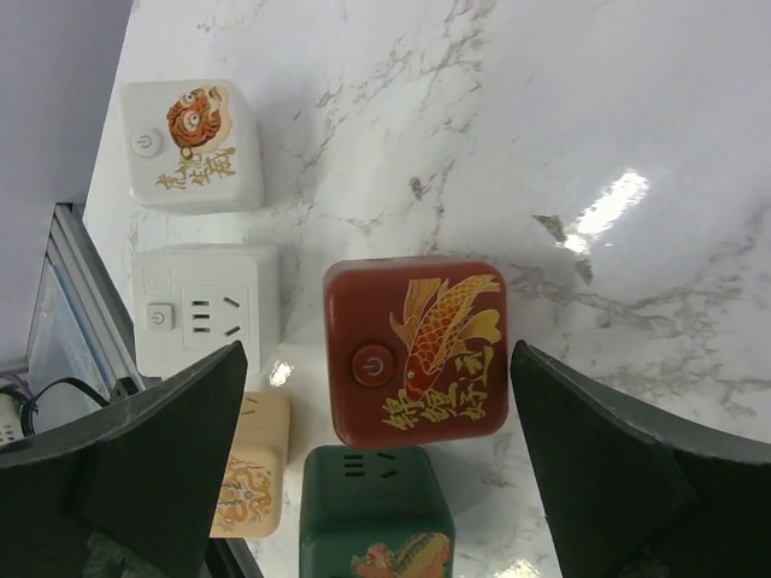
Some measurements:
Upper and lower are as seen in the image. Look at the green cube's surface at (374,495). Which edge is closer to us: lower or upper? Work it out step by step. Normal (right, down, forward): (0.00, -0.97, -0.26)
Result: Lower.
